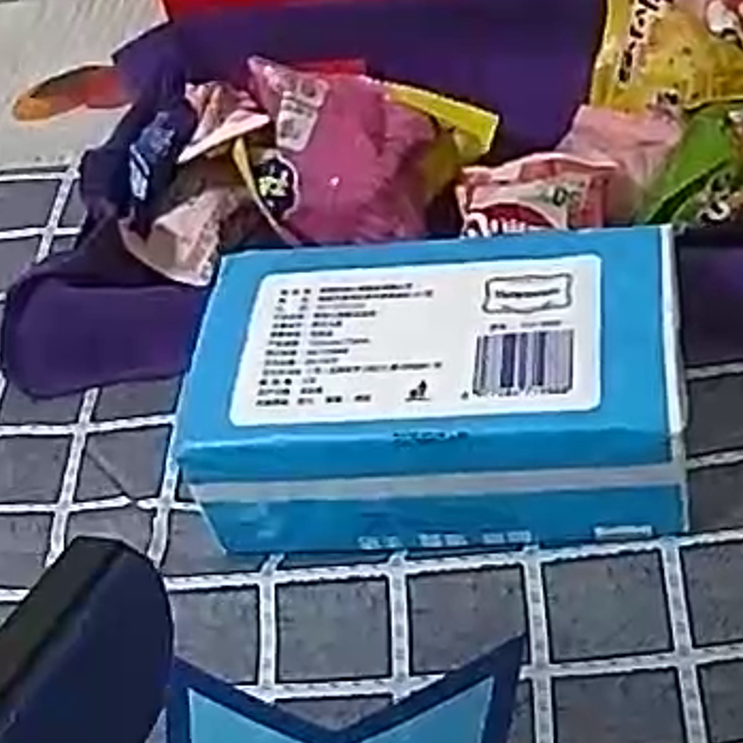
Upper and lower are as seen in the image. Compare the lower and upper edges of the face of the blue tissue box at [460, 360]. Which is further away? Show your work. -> Normal (right, down, forward): (-0.22, -0.64, -0.74)
Result: Upper.
